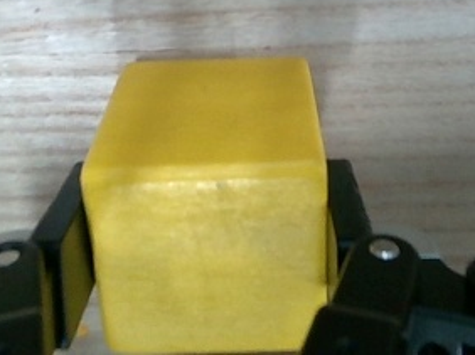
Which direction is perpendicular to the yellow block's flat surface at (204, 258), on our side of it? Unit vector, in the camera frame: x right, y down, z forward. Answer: [-0.03, 0.55, -0.84]
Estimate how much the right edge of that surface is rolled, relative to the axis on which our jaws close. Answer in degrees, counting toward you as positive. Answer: 1
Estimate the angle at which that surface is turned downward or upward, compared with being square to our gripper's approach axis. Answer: 8° downward.
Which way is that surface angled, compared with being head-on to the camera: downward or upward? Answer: Downward.
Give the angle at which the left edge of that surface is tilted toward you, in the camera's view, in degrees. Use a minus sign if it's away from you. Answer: -5
